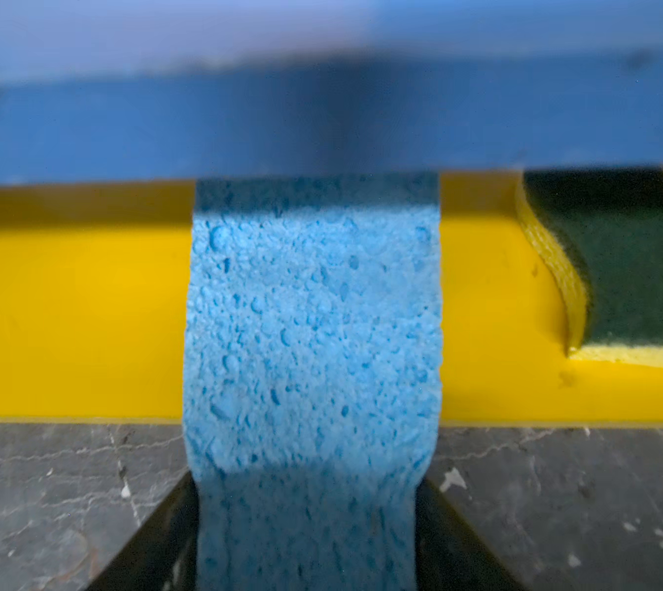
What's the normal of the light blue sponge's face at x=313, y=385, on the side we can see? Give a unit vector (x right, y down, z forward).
[0.01, -0.12, -0.99]

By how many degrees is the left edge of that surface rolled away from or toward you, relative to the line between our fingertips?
4 degrees away from me

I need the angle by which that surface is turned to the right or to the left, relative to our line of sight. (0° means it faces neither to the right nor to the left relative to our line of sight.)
3 degrees to the left

